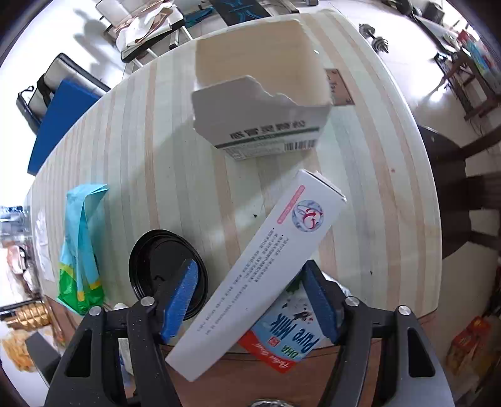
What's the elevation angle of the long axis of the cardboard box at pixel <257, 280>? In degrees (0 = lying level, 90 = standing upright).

1 degree.

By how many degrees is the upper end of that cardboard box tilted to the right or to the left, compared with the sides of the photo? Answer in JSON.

{"direction": "right", "degrees": 37}

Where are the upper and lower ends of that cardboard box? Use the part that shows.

<326, 178> and <178, 372>

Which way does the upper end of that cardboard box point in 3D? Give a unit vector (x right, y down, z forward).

[0.55, -0.84, -0.05]

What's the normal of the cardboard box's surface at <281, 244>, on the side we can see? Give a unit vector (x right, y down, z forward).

[-0.17, -0.02, -0.99]

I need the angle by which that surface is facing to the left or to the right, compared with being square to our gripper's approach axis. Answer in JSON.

{"direction": "left", "degrees": 11}

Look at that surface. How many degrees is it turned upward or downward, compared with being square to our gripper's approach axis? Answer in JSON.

{"direction": "up", "degrees": 14}

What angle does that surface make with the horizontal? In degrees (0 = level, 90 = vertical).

3 degrees.

